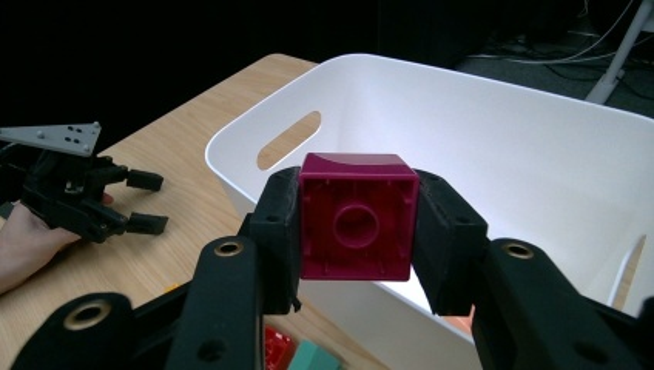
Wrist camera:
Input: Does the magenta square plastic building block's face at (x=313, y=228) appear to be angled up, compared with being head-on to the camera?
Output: No
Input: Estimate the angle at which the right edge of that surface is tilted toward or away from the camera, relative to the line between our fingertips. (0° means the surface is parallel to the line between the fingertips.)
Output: 0°
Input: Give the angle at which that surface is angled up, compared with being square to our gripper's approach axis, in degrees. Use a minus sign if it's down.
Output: 6
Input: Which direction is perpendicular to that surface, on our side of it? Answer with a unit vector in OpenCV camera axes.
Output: (0.01, 0.20, -0.98)
